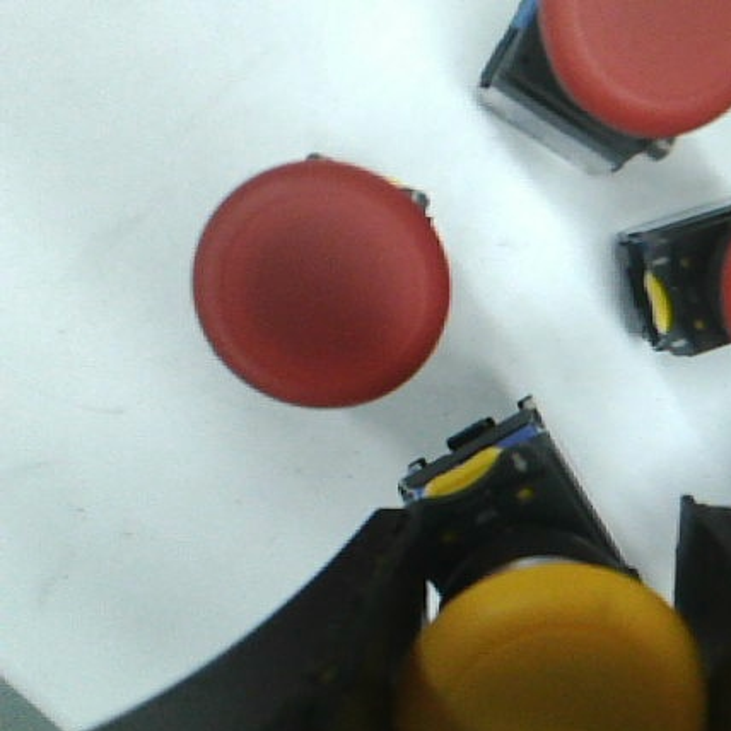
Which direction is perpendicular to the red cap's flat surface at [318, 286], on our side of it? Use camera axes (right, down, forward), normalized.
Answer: x=-0.02, y=0.16, z=-0.99
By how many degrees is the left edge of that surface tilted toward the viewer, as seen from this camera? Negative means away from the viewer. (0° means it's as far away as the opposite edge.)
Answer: -4
